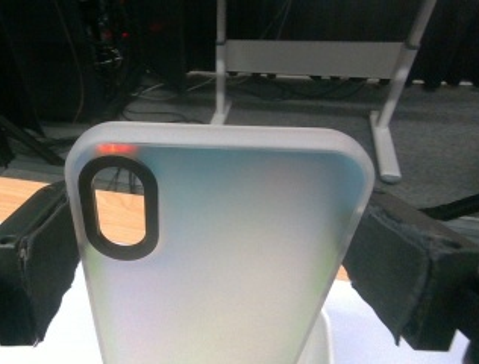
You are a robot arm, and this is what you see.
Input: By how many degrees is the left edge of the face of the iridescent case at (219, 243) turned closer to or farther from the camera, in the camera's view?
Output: 7 degrees closer to the camera
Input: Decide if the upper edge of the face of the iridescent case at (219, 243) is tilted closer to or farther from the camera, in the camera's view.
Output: closer to the camera
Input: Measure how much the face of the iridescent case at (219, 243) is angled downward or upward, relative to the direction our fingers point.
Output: 12 degrees downward
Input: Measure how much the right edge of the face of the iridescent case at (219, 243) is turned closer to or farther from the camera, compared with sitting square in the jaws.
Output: 1 degree closer to the camera
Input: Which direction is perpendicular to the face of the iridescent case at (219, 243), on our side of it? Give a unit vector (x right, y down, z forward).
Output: [0.15, 0.50, -0.86]
